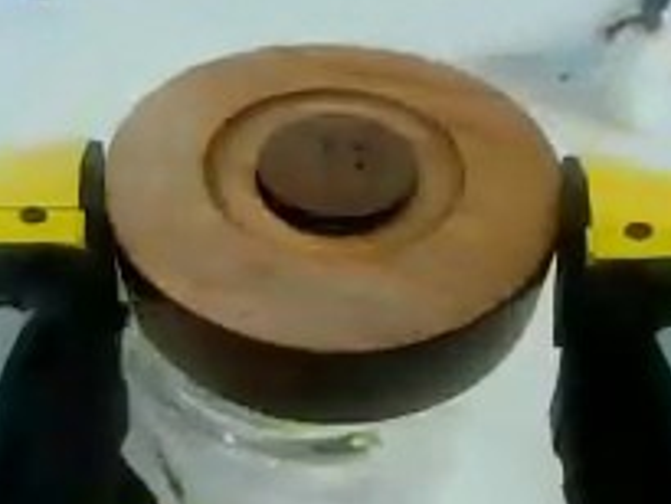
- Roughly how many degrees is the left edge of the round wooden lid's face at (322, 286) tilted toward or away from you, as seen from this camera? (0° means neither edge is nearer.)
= 1° toward me
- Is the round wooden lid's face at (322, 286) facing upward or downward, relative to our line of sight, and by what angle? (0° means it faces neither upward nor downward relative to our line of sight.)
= 29° upward
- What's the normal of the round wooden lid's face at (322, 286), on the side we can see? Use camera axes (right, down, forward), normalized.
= x=0.02, y=-0.54, z=-0.84
